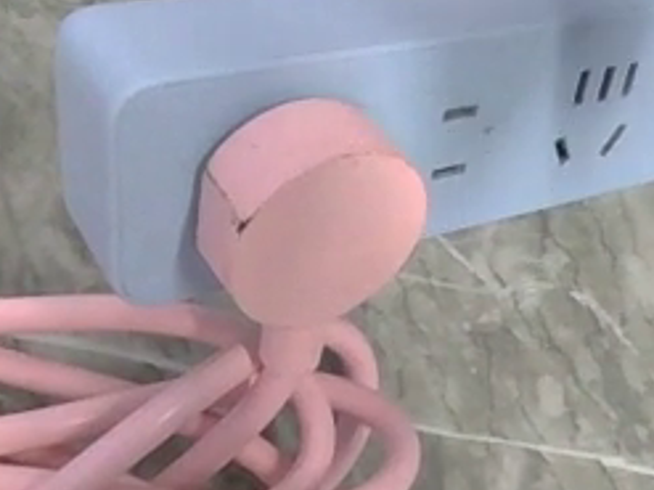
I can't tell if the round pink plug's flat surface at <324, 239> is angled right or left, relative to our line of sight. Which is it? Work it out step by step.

Normal (right, down, forward): x=0.43, y=0.53, z=-0.73
Result: Right.

